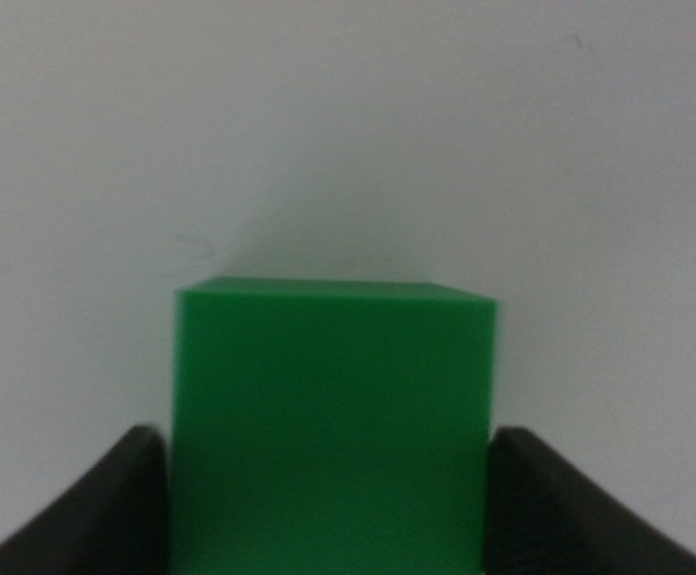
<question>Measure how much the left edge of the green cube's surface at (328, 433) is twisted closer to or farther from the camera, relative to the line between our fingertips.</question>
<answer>closer by 3°</answer>
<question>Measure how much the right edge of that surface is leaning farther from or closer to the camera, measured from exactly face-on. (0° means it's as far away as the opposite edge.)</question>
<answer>farther by 6°</answer>
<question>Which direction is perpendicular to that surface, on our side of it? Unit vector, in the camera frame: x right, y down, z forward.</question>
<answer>x=0.14, y=0.02, z=-0.99</answer>
